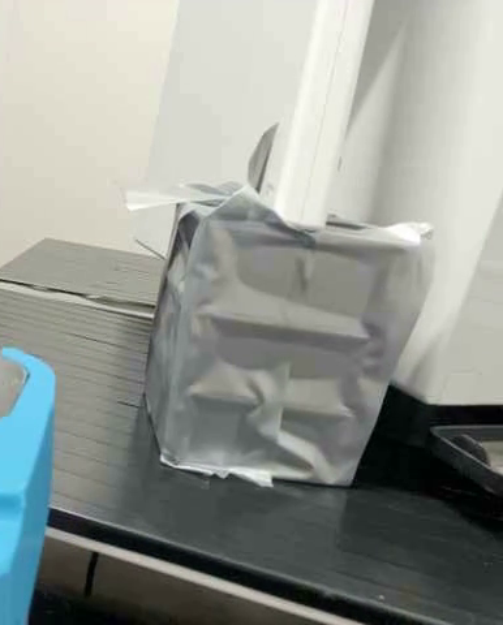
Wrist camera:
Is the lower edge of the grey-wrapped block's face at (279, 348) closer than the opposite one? no
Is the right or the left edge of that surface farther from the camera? right
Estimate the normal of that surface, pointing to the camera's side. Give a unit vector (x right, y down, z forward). (0.24, 0.30, -0.92)
